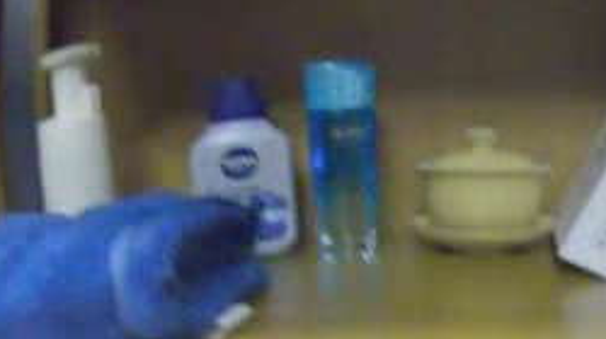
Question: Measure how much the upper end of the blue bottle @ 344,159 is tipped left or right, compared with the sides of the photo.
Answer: left by 3°

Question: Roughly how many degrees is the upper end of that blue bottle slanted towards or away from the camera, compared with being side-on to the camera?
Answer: towards by 7°

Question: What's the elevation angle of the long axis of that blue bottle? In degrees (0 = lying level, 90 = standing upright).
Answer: 88°

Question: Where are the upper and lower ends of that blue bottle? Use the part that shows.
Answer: 339,59 and 351,261

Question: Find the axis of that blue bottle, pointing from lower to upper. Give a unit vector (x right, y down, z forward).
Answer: (-0.09, -0.99, -0.12)

